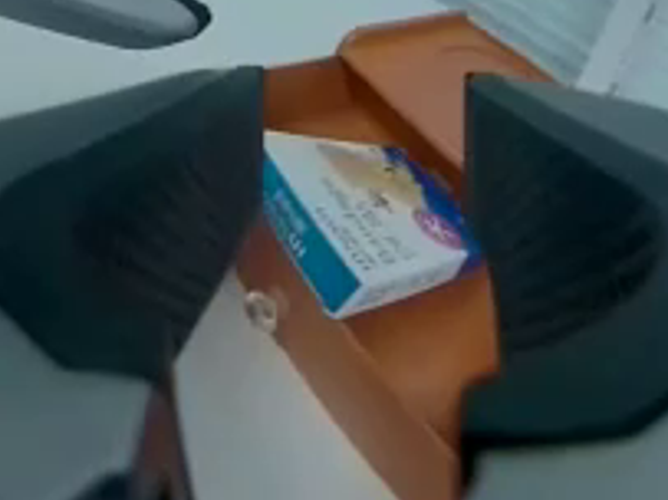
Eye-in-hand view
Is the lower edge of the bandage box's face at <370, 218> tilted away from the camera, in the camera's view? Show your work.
Normal (right, down, forward): [0.47, -0.59, -0.65]
Result: Nope
